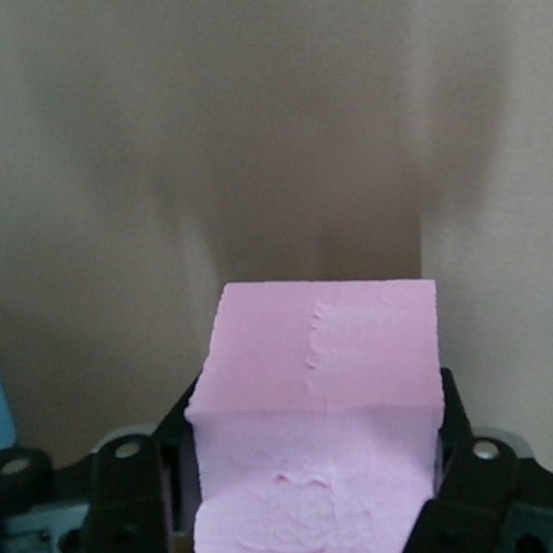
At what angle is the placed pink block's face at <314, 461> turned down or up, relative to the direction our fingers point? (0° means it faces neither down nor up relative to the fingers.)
Down by 13°
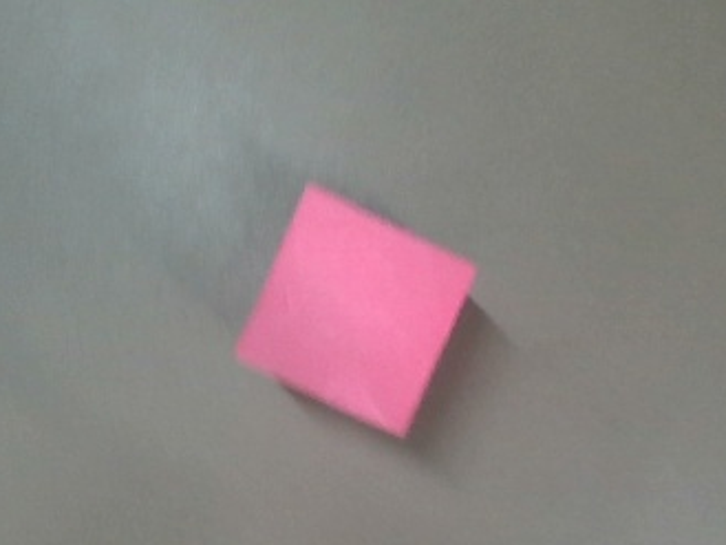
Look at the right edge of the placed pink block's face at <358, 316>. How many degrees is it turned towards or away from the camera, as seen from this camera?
Towards by 4°
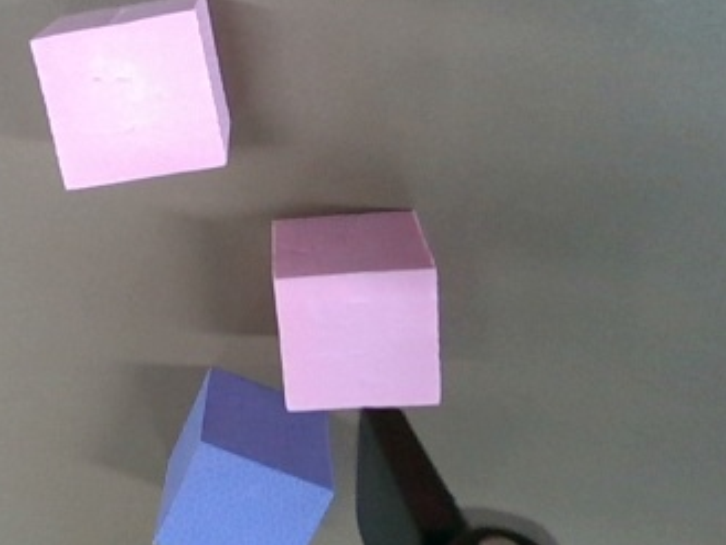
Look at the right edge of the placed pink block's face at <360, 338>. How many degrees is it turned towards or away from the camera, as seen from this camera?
Away by 6°
